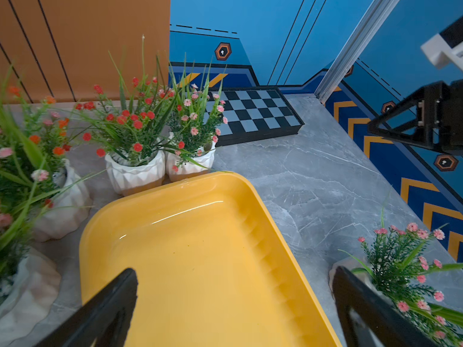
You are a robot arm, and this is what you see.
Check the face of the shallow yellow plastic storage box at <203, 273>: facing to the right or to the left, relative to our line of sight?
to the right
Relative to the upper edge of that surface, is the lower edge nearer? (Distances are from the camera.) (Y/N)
Y
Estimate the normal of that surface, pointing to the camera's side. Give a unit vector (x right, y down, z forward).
x=0.26, y=-0.53, z=-0.81
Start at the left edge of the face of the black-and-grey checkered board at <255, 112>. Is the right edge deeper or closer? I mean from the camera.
deeper
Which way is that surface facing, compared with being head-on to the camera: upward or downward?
upward
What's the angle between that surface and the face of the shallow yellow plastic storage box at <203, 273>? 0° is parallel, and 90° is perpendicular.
2 deg
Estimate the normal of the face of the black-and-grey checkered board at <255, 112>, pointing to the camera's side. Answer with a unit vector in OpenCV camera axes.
x=0.27, y=-0.55, z=-0.79
